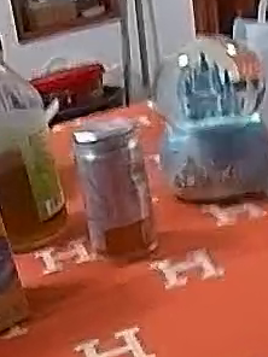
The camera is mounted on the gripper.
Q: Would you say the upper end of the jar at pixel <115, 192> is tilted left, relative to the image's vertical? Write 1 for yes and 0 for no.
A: 1
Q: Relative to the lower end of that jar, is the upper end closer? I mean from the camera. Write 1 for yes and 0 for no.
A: 1
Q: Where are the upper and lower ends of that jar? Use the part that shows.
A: <104, 123> and <128, 261>
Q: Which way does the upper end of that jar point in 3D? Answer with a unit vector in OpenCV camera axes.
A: [-0.17, -0.94, -0.28]
